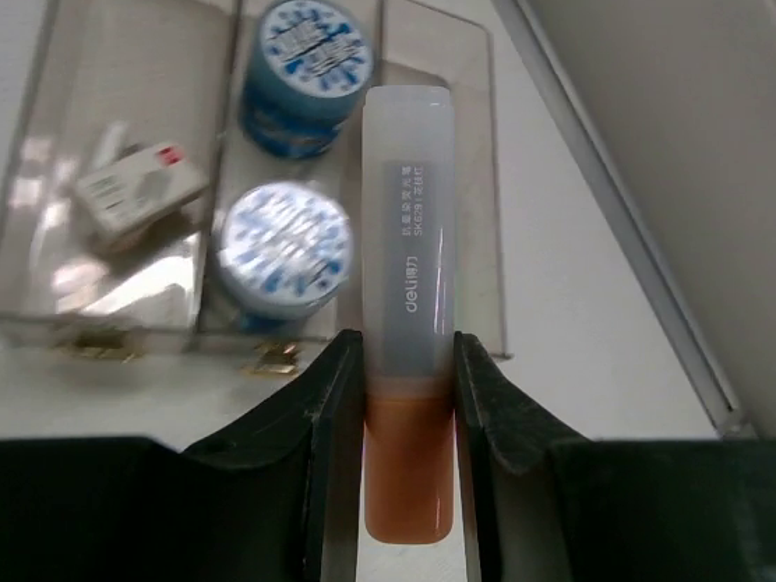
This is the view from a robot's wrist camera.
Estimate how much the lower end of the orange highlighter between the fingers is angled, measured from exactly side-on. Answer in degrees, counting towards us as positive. 1
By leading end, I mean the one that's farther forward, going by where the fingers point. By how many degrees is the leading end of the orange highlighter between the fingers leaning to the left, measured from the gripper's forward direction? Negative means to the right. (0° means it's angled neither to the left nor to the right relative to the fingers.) 0
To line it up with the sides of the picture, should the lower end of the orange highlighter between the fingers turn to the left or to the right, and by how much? 0°
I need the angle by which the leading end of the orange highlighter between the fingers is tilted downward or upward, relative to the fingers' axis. up by 36°
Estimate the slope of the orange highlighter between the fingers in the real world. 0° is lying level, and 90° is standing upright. 12°
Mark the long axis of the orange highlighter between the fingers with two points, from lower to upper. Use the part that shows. column 410, row 544 and column 406, row 85
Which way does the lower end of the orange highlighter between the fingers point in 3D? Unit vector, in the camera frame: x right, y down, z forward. [0.01, 1.00, -0.05]
